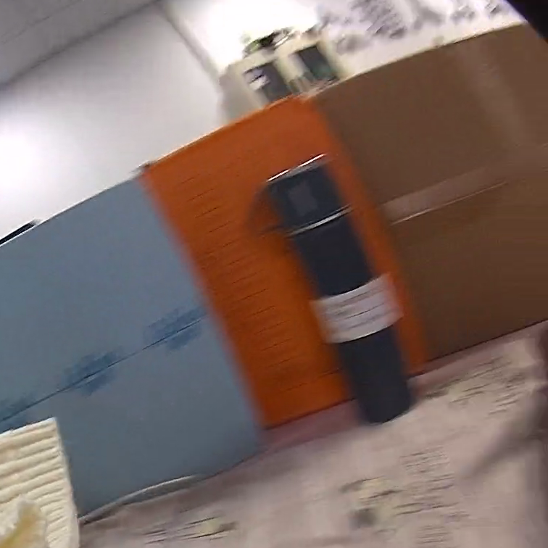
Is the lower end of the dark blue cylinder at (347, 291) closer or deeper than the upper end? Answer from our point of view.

deeper

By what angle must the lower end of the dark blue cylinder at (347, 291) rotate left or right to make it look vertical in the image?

turn it left by 21 degrees

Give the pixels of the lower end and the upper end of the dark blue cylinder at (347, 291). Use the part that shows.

(386, 421) and (291, 168)

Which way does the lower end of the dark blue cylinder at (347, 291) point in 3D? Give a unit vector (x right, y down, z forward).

(0.39, 0.91, 0.13)

